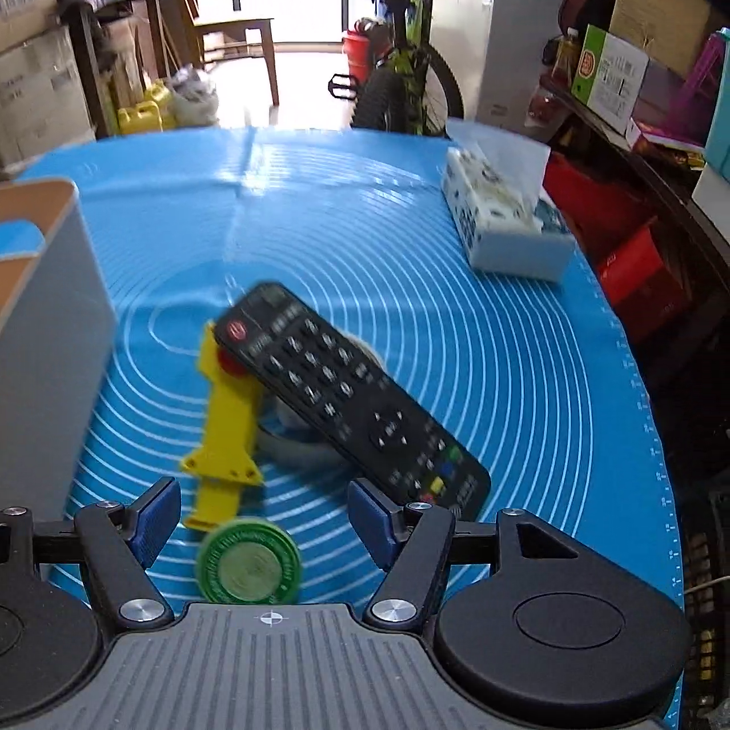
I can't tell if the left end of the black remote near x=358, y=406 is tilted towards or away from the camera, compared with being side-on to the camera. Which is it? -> towards
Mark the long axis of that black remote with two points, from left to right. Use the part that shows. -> x=234, y=301 and x=479, y=513
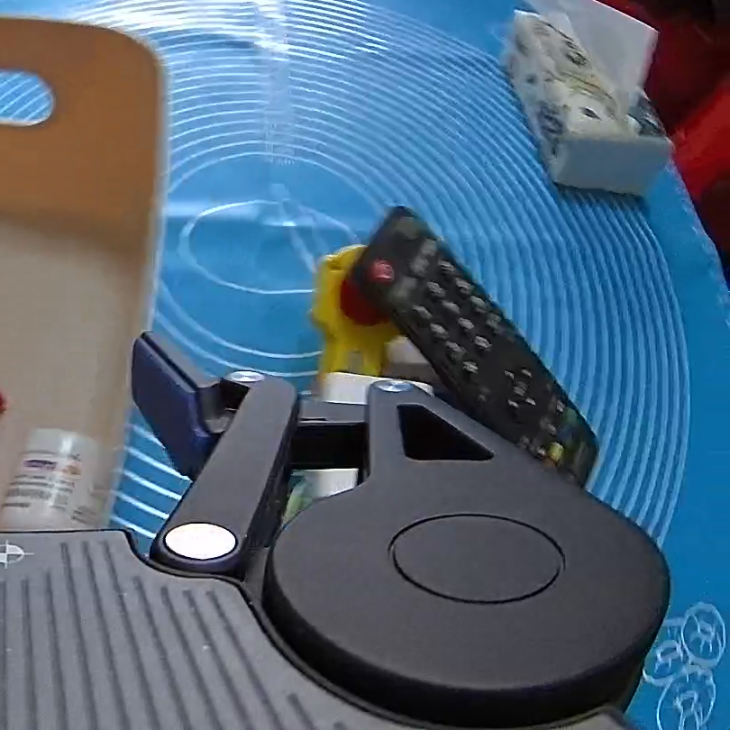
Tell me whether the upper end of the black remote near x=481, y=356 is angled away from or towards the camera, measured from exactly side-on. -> towards
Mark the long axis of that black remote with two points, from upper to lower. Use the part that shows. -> x=369, y=235 and x=583, y=482
